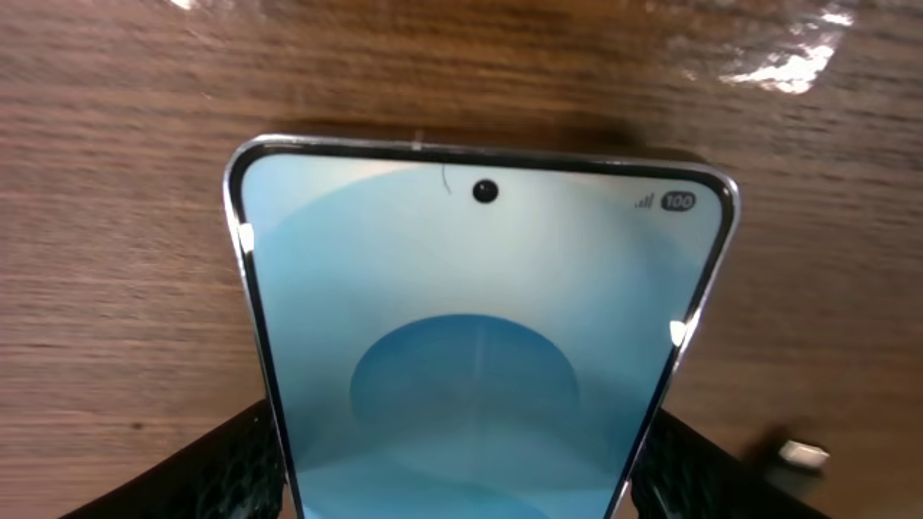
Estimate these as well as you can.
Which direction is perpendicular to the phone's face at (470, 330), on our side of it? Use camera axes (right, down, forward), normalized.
x=0.00, y=0.54, z=-0.84

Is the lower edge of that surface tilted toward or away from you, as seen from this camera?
Away.

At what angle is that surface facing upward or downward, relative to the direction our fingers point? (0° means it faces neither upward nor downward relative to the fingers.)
7 degrees down.

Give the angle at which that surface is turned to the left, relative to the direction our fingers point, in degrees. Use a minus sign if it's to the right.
-1

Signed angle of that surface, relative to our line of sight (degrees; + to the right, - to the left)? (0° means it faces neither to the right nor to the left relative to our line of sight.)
1

